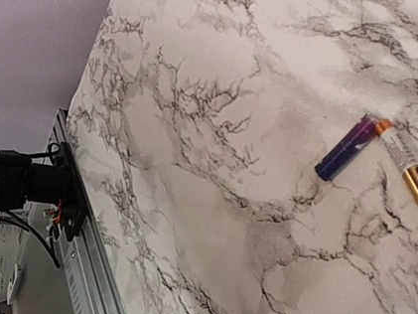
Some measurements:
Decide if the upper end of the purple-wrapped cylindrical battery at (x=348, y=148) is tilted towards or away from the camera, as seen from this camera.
Towards the camera.
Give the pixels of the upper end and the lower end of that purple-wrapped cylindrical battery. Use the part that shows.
(x=375, y=118) and (x=320, y=177)
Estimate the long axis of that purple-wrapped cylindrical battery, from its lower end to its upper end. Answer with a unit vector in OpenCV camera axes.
(0.55, -0.70, -0.46)
